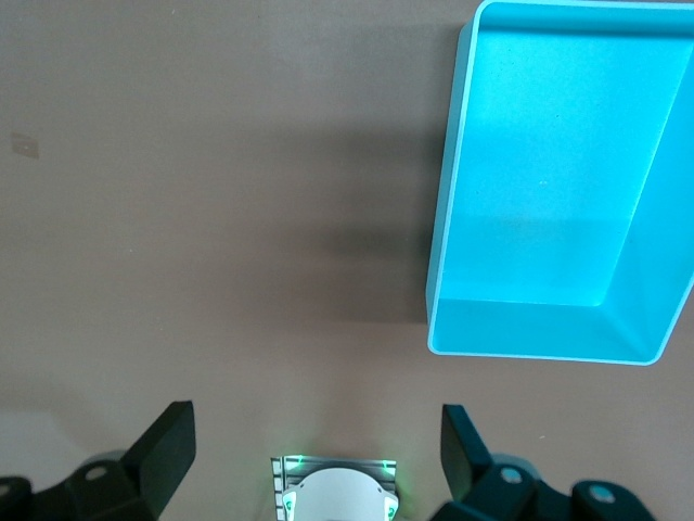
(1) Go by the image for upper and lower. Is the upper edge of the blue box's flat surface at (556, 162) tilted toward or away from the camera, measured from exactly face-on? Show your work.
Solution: Normal (right, down, forward): x=-0.06, y=0.43, z=-0.90
Result: Toward.
